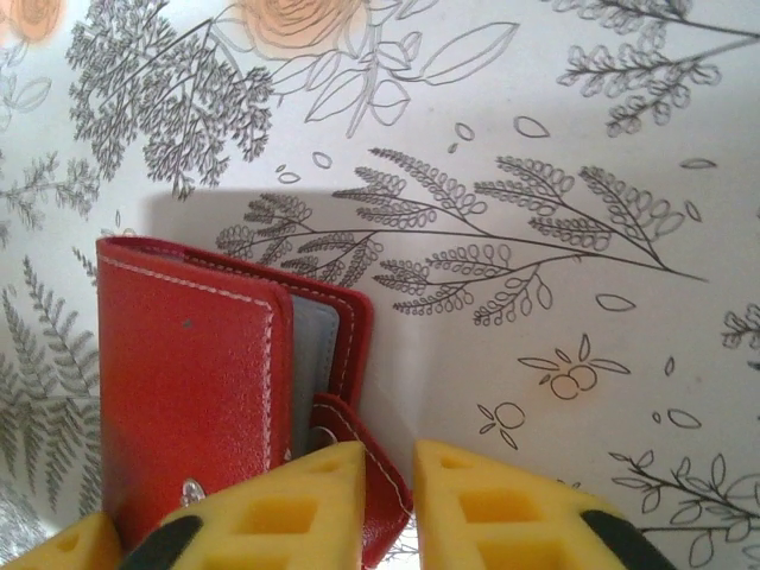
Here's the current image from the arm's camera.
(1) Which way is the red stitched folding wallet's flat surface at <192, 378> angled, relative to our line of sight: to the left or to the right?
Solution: to the left
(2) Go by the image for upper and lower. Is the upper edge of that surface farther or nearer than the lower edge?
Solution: nearer
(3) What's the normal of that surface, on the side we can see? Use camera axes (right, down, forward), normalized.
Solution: [-0.50, 0.13, -0.85]
